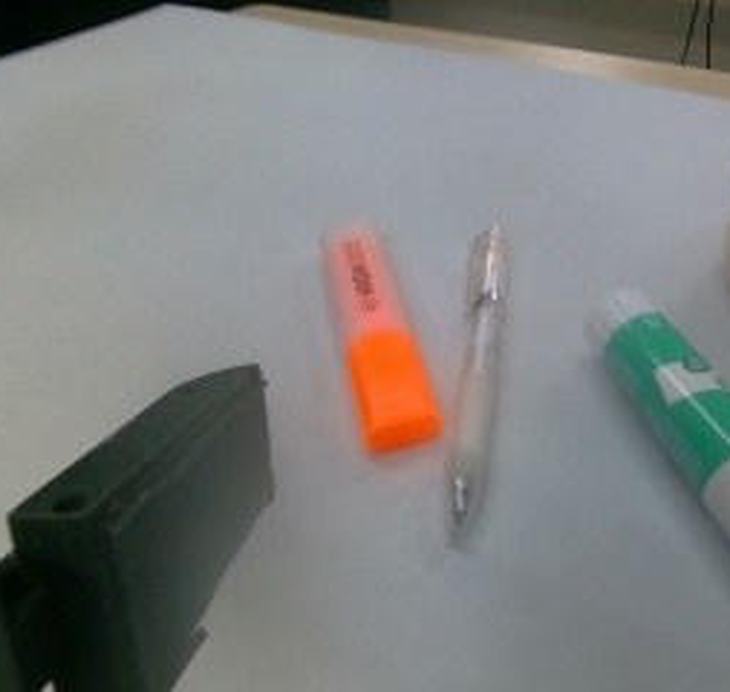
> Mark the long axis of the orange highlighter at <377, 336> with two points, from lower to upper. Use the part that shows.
<408, 445> and <347, 225>
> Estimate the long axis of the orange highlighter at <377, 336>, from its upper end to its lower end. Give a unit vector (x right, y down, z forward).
(0.16, 0.64, -0.75)
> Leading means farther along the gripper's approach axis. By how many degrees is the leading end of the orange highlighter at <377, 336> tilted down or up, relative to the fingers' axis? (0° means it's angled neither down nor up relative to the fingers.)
24 deg up
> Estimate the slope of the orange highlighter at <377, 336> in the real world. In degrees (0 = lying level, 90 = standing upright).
0 deg
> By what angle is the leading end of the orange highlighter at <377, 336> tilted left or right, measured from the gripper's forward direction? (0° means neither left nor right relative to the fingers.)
20 deg left
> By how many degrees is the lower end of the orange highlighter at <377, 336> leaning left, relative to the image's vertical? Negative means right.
-16
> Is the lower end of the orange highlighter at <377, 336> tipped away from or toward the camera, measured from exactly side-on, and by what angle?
52 deg toward the camera
